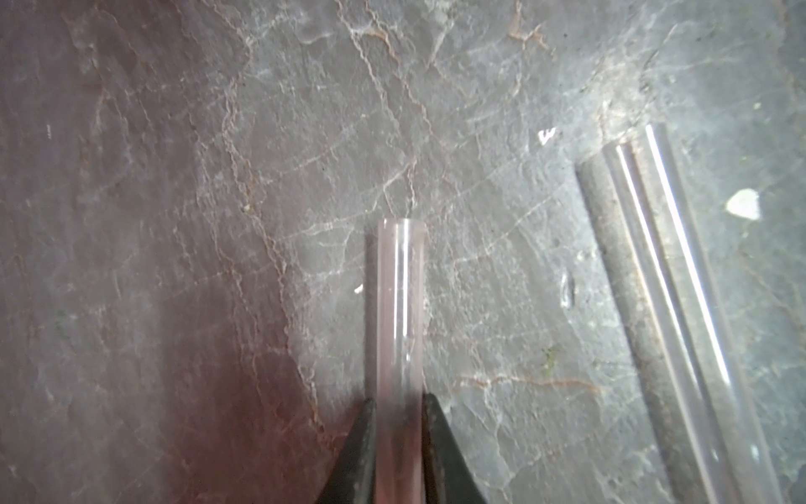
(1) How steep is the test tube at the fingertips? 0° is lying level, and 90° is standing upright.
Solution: 2°
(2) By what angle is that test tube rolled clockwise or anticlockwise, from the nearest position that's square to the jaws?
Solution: clockwise by 2°
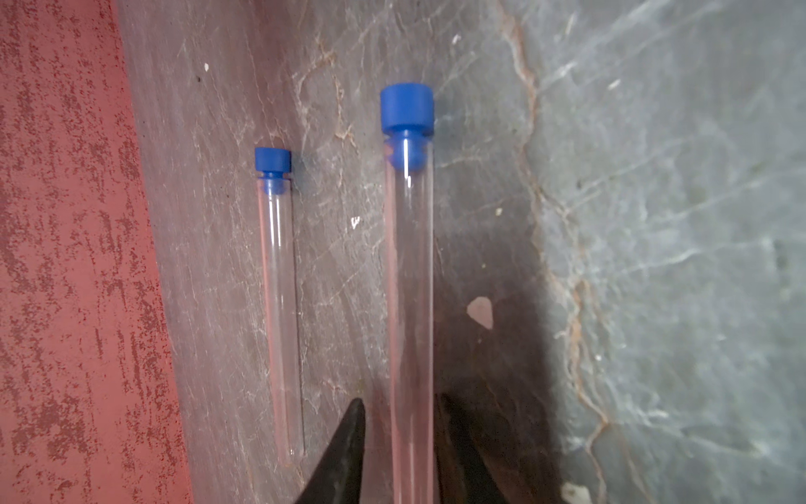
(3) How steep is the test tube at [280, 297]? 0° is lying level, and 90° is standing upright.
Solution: 2°
